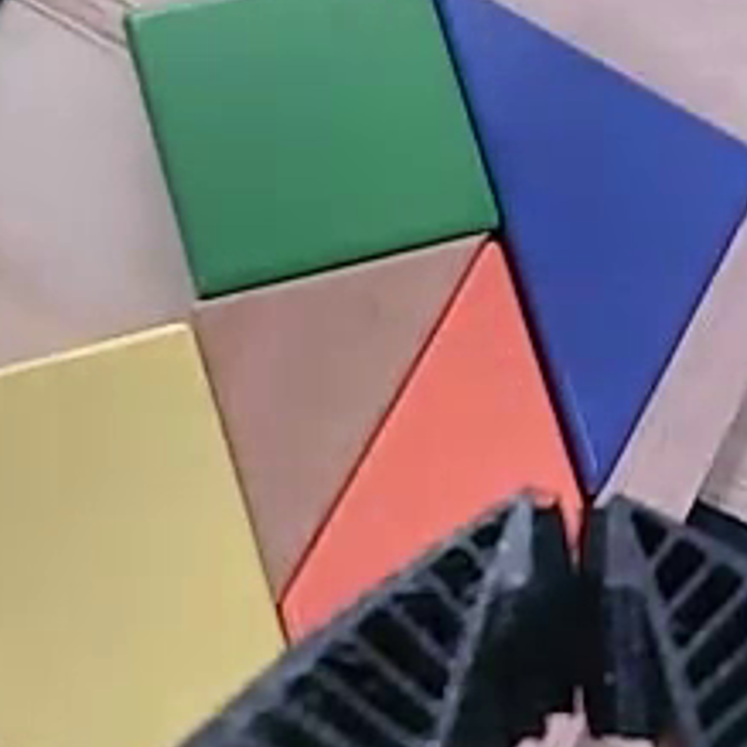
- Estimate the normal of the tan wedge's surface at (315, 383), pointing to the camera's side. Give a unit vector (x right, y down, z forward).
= (0.05, -0.23, -0.97)
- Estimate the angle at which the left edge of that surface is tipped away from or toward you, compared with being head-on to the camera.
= 1 deg toward
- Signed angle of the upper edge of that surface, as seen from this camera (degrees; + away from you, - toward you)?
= 13
